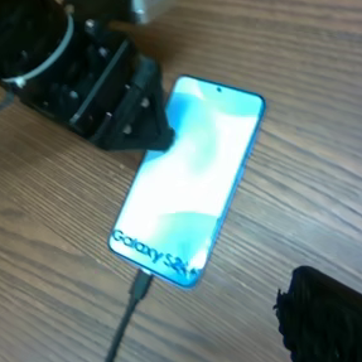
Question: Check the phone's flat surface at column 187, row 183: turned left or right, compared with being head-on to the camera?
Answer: left

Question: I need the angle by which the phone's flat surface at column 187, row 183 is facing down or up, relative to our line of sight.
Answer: up by 10°

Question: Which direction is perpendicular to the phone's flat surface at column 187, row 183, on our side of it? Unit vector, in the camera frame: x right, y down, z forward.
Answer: (-0.17, -0.19, -0.97)

